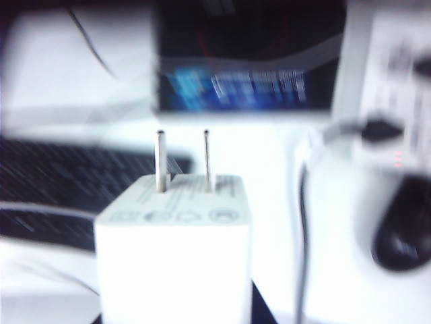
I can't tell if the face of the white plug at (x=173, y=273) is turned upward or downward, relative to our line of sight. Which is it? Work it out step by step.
Normal (right, down, forward): x=-0.03, y=0.18, z=-0.98
Result: Downward.
